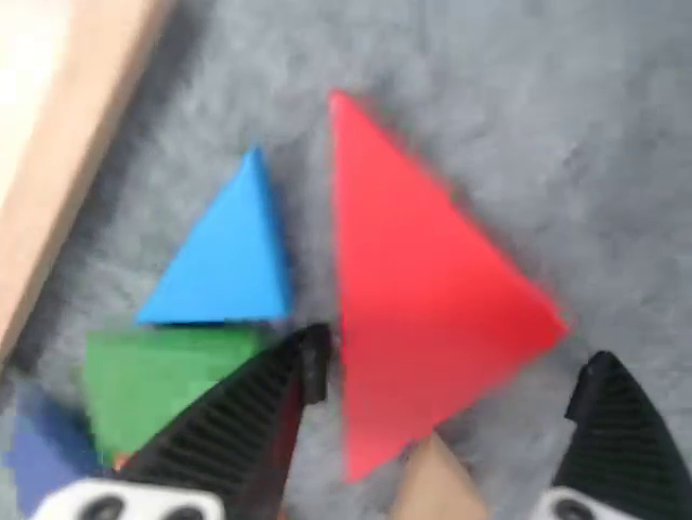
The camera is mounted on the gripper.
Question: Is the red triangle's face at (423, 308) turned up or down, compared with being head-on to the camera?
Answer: Down

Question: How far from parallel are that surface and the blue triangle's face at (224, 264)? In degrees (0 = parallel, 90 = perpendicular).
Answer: 3 deg

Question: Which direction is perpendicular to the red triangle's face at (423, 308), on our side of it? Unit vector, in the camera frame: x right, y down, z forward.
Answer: x=-0.05, y=0.42, z=-0.91

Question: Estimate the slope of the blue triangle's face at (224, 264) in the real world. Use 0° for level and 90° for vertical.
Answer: 6 deg

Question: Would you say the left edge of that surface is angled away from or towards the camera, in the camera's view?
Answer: Away

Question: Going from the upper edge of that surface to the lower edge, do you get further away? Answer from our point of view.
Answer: Yes

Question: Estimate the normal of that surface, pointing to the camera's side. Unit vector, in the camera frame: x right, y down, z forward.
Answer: x=-0.09, y=0.41, z=-0.91

